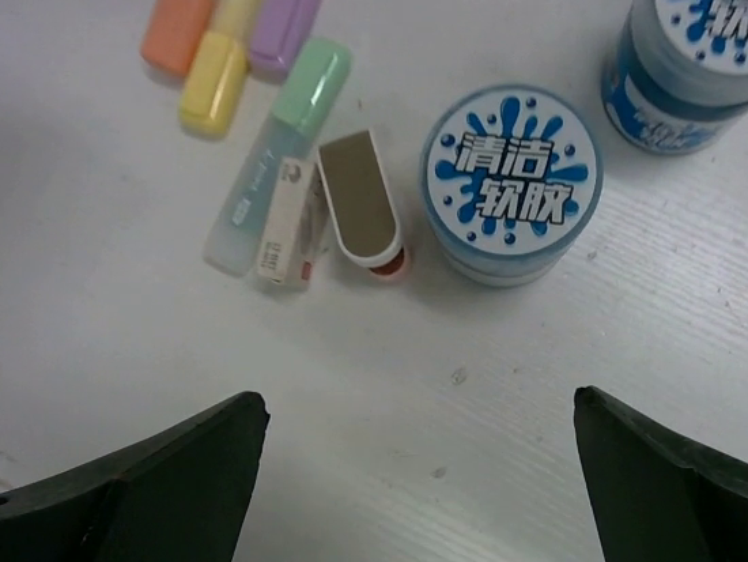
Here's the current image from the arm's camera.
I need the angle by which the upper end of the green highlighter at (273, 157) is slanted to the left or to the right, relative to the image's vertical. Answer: 29° right
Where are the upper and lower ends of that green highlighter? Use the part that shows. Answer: (337, 42) and (214, 266)
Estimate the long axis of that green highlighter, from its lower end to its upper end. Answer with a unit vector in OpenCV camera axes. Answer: [0.49, -0.87, -0.03]
